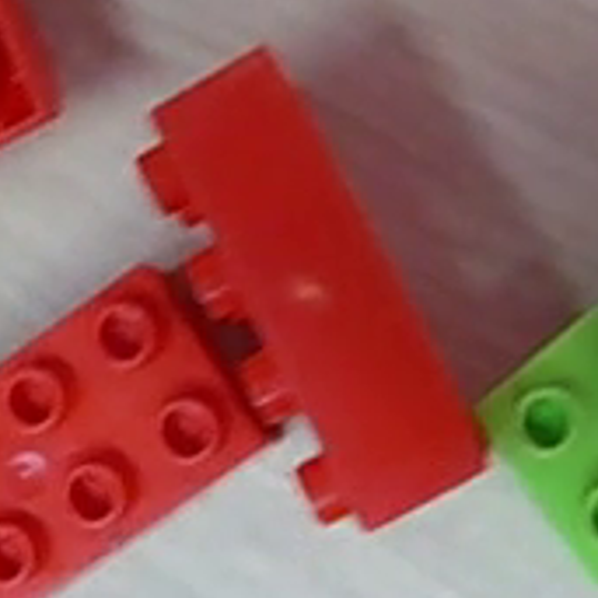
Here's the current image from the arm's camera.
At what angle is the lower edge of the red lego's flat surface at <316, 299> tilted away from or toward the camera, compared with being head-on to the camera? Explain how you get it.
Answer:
Normal (right, down, forward): (-0.11, -0.07, -0.99)
Result: 4 degrees toward the camera
